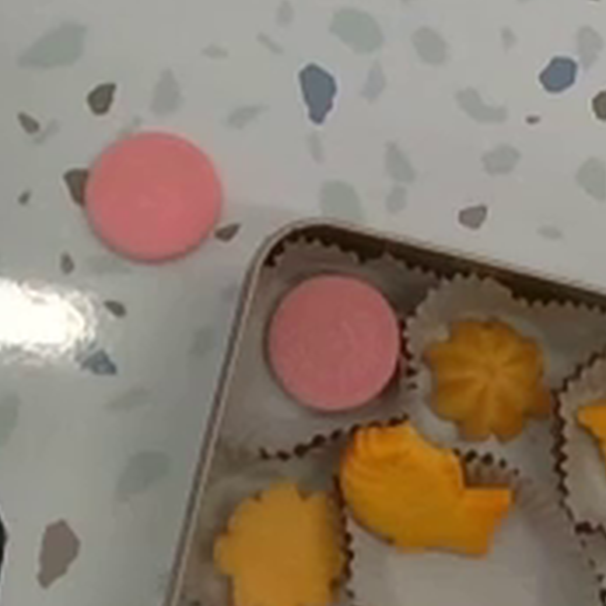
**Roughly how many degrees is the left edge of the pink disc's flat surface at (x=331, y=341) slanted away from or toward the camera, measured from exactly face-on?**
9° away.

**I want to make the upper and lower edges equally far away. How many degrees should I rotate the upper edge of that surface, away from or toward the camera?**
Turn it 3° toward the camera.

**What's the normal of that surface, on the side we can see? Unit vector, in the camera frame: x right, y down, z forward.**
x=-0.18, y=-0.08, z=-0.98

